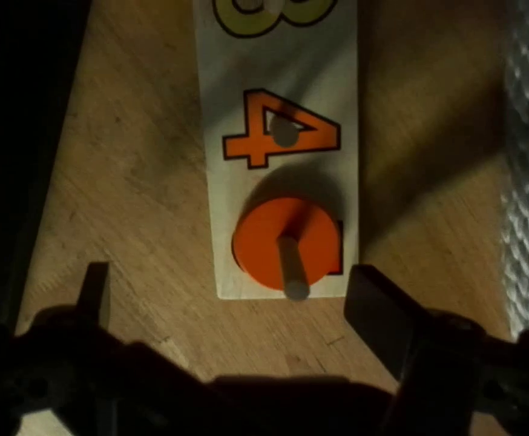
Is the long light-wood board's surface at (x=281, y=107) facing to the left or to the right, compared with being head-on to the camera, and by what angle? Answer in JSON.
{"direction": "right", "degrees": 3}
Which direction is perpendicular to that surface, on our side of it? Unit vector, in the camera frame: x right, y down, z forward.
[0.02, 0.22, -0.97]
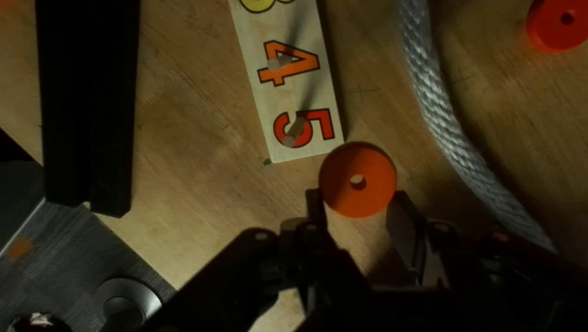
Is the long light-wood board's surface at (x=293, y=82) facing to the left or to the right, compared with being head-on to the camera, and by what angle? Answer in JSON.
{"direction": "left", "degrees": 6}
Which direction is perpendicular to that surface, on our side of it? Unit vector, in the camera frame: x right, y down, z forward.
[-0.11, 0.34, -0.93]
